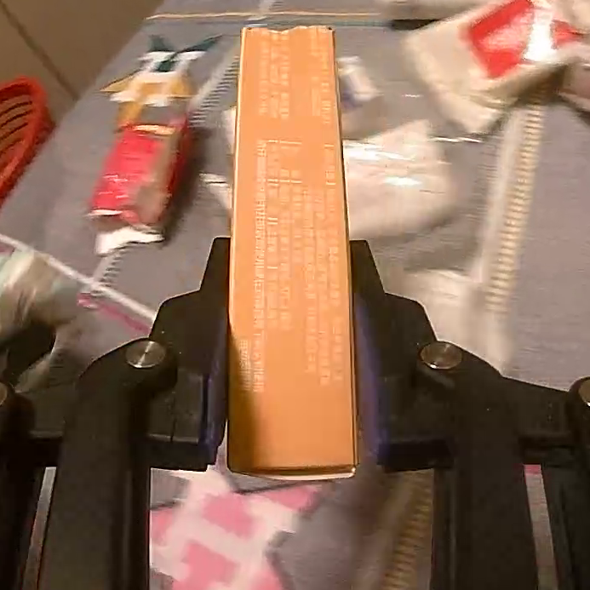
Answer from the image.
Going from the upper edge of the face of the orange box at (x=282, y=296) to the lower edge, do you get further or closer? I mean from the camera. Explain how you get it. Normal (right, down, forward): [0.02, -0.29, -0.96]
Result: closer
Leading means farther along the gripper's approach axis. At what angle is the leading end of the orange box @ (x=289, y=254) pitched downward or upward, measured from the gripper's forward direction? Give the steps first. Ends: upper (x=283, y=27); lower (x=295, y=478)
Axis, lower to upper (right, down, forward): [-0.03, -0.96, 0.29]
Fingers: [-0.02, -0.56, 0.83]
Result: 39° up
